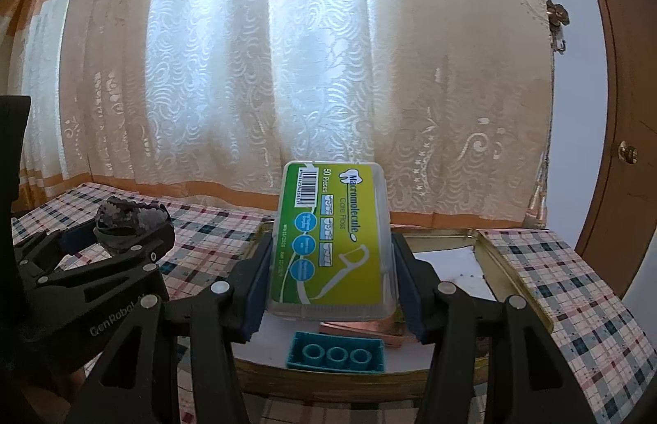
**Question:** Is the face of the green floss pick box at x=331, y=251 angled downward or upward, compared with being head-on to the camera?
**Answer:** Up.

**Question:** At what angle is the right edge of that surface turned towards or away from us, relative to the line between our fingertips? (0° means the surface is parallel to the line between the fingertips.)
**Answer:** Towards by 1 degree.

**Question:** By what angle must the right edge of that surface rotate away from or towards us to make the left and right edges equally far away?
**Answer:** Turn it away from us by 1 degree.

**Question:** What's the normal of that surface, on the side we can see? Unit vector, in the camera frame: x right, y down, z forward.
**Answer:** (-0.03, -0.50, -0.87)

